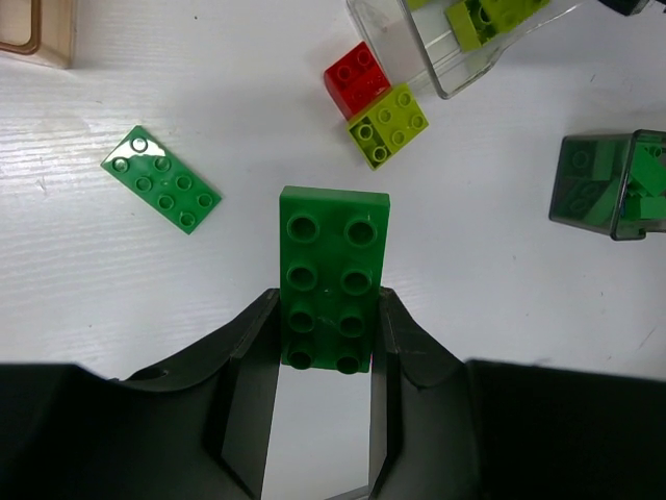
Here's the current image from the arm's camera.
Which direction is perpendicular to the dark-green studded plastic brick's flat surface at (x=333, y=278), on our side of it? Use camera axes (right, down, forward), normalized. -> (-0.09, 0.44, -0.89)
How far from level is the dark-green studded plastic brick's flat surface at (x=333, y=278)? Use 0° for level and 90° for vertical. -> 26°
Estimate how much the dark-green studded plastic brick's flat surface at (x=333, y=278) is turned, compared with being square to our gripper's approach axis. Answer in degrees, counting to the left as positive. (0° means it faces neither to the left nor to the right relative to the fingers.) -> 5
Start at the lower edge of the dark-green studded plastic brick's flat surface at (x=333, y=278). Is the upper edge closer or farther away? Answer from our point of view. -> Closer
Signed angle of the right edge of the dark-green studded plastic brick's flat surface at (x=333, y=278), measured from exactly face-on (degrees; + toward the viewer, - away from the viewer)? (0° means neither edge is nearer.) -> 6
